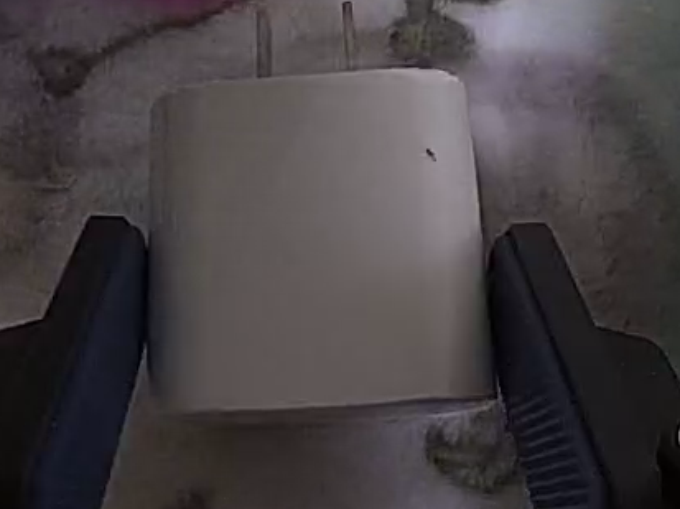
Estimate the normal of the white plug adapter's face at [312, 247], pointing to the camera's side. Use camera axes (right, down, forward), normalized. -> x=0.03, y=-0.17, z=-0.98
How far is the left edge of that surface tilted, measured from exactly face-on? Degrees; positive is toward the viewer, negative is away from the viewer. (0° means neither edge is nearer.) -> 1
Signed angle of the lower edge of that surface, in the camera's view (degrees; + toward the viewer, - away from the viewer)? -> 10
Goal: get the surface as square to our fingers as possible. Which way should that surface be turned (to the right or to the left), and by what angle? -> 0°
